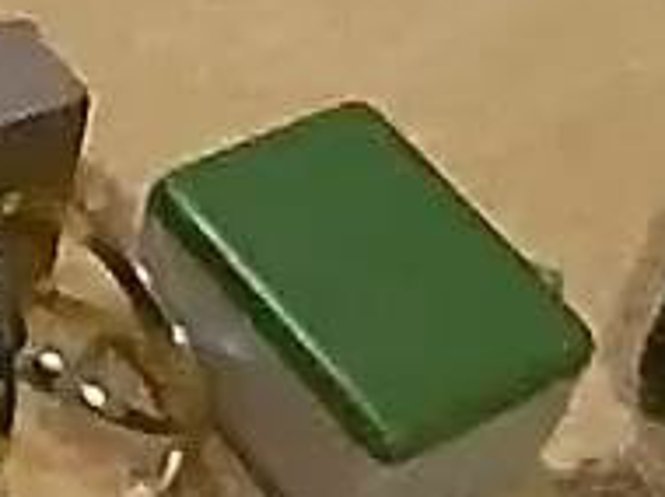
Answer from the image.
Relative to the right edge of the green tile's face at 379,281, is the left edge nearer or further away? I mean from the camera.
nearer
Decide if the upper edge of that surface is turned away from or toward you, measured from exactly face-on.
away
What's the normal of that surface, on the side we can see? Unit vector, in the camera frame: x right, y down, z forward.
x=0.25, y=-0.67, z=-0.70
